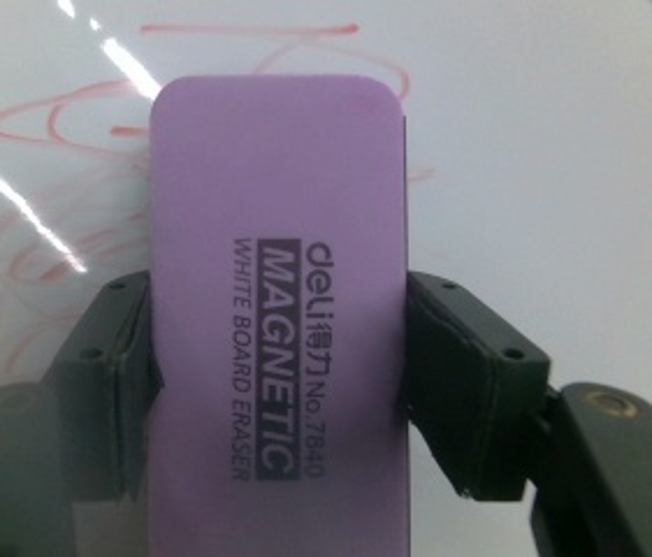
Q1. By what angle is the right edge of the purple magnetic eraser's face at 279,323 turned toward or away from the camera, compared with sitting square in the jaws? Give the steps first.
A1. Normal (right, down, forward): [0.17, 0.02, -0.98]
Line between the fingertips: [0.98, 0.01, 0.19]
Result: 1° toward

